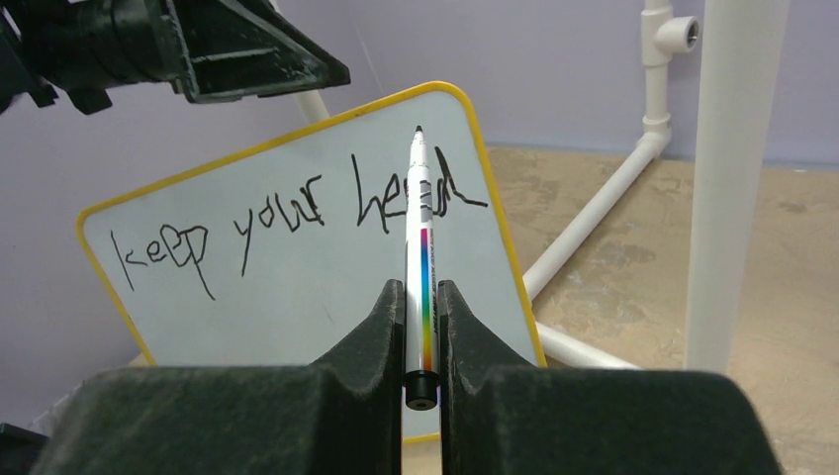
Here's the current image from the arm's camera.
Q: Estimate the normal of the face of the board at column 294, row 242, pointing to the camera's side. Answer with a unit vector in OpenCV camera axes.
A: [-0.17, 0.25, -0.95]
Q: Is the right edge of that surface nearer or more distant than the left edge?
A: nearer
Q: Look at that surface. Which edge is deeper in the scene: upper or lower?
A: lower
